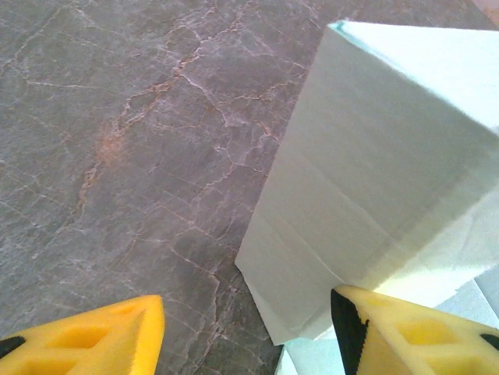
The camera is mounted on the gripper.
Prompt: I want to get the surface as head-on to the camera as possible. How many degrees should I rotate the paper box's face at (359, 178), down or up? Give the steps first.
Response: Normal (right, down, forward): x=-0.75, y=0.34, z=-0.57
Result: turn it up by 22 deg

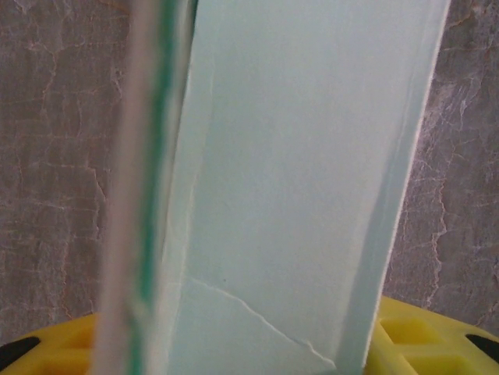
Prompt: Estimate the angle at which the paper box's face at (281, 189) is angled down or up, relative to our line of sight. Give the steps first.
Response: Normal (right, down, forward): x=-0.01, y=0.03, z=-1.00
Result: down by 2 deg

